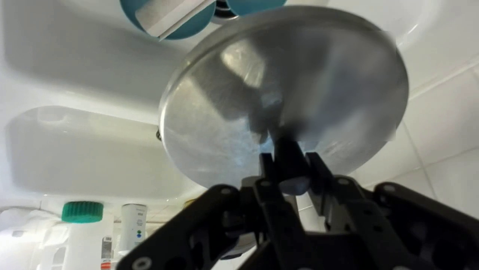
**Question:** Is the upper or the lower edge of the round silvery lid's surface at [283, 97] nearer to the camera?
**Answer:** The upper edge

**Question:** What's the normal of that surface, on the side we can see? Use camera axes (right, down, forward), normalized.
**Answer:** x=0.05, y=0.71, z=-0.70

